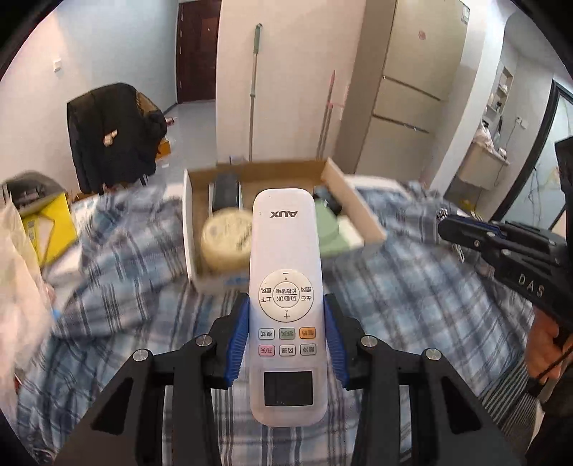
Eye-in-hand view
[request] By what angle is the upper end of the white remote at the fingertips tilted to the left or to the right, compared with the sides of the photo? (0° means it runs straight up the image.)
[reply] 0 degrees.
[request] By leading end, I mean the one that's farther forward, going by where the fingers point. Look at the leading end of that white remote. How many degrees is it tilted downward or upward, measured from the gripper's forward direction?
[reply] 49 degrees up.
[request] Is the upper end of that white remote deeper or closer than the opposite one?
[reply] Deeper.
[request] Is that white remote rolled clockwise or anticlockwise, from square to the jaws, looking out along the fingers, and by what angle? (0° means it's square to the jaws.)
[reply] 0 degrees.
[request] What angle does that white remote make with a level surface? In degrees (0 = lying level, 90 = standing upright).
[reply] 15 degrees.
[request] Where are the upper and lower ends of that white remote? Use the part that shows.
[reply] [286, 188] and [287, 426]
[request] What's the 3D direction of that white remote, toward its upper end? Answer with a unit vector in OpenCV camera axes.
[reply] x=-0.01, y=-0.88, z=0.47
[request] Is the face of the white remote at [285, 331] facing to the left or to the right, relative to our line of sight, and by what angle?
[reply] 0 degrees.
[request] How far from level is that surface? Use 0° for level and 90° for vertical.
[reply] 17 degrees.
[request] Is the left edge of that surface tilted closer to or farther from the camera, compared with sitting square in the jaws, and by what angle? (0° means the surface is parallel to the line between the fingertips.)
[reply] 1 degree farther.
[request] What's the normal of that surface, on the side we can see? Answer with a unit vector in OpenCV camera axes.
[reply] x=0.00, y=-0.47, z=-0.88
